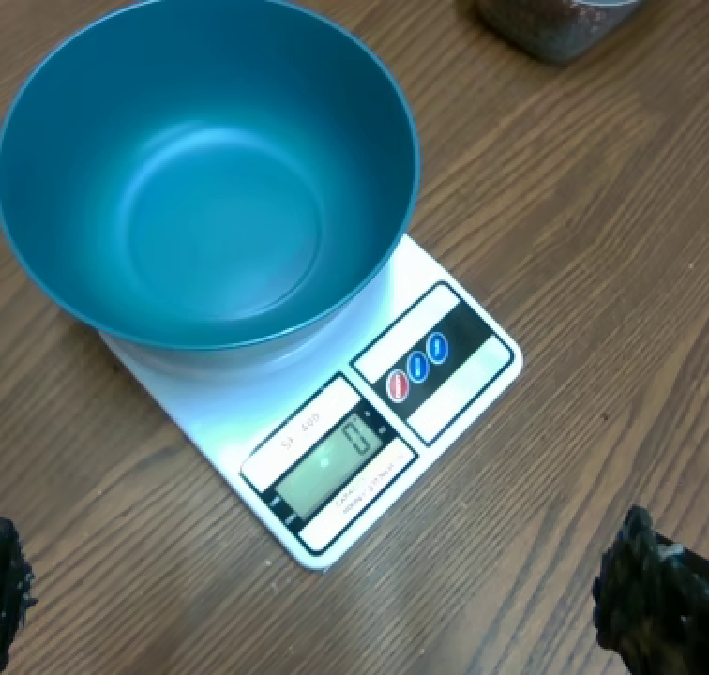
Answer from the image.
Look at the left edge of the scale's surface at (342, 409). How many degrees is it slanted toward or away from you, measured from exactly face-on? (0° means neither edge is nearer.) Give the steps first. Normal (right, down, forward): (0.15, -0.27, -0.95)
Result: 8° toward.
